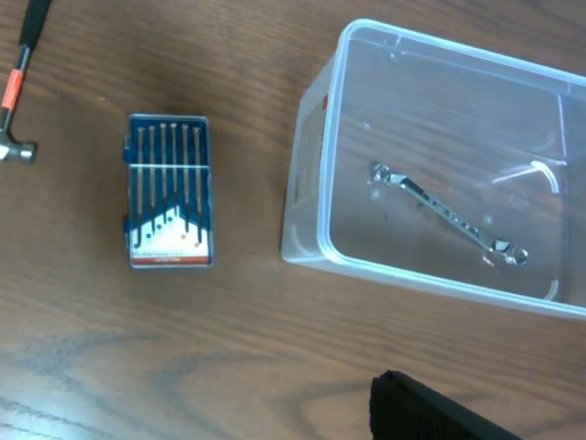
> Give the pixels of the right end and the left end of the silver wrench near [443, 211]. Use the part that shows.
[523, 264] and [374, 164]
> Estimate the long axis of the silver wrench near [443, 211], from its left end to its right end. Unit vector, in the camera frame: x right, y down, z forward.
(0.80, 0.54, 0.26)
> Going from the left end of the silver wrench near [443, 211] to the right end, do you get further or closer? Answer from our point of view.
further
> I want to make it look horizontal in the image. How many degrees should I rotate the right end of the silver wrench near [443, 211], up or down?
turn it 34° up
